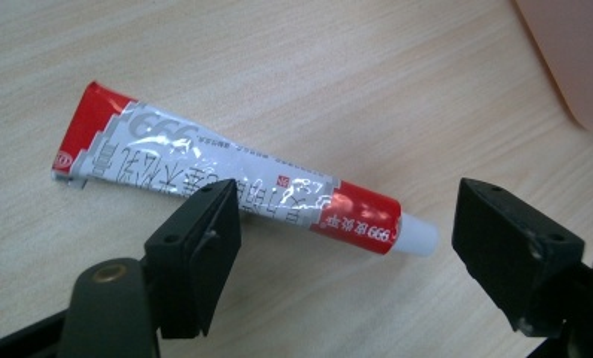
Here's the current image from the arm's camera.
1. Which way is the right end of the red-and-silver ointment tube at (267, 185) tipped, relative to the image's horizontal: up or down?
down
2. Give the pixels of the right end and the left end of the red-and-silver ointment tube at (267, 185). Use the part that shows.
(437, 241) and (70, 119)
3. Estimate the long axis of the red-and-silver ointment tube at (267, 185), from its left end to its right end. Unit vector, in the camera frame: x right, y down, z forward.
x=0.95, y=0.32, z=0.02
